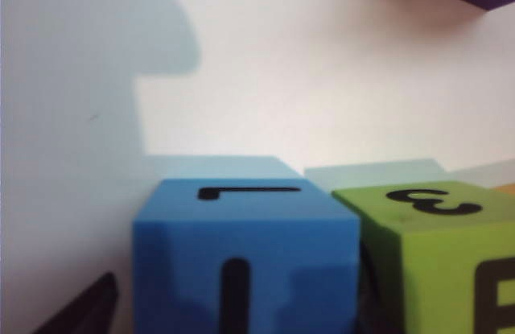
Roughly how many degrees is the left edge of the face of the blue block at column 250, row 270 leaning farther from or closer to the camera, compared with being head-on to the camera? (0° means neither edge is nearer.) closer by 5 deg
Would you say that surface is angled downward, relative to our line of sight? yes
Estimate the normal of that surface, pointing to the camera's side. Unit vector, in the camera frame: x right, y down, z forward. x=0.09, y=0.14, z=-0.99
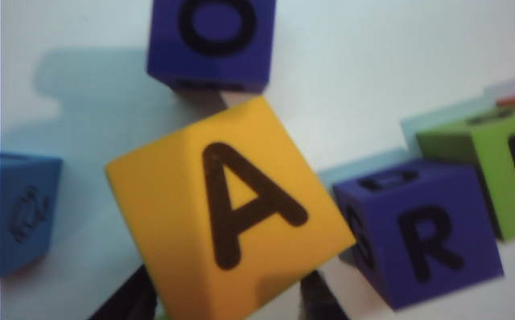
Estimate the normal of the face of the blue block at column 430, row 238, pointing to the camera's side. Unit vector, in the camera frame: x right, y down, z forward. x=-0.01, y=0.06, z=-1.00
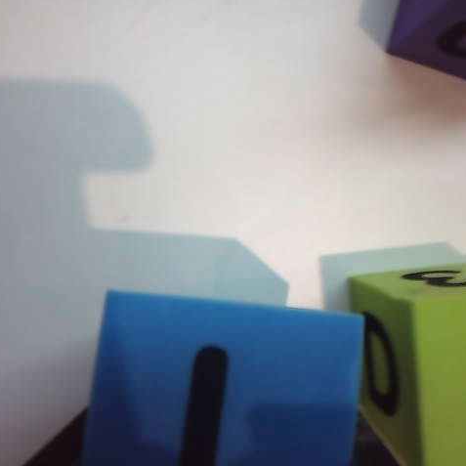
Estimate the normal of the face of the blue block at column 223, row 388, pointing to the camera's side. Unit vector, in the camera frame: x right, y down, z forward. x=-0.07, y=-0.18, z=-0.98
